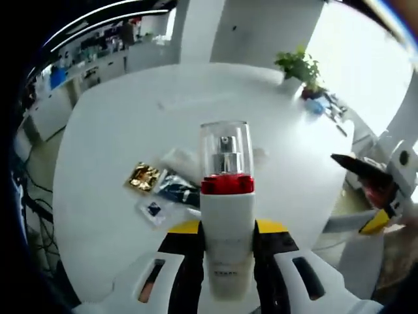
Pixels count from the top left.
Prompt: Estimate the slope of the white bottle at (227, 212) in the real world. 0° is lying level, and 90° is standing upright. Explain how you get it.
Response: Ends: lower (231, 300); upper (222, 121)
Axis, upper to lower (right, down, forward): x=0.04, y=0.99, z=-0.13
Up: x=0.12, y=-0.62, z=-0.77
Result: 31°

